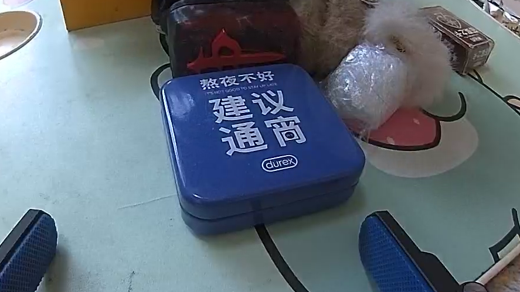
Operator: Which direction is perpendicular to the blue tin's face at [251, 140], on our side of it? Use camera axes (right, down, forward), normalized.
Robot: [0.09, -0.66, -0.75]
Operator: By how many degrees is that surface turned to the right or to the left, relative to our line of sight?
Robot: 6 deg to the right
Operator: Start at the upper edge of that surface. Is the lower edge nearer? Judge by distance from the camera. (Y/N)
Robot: Y
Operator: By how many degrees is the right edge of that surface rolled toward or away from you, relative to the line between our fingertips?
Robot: 1 deg toward me
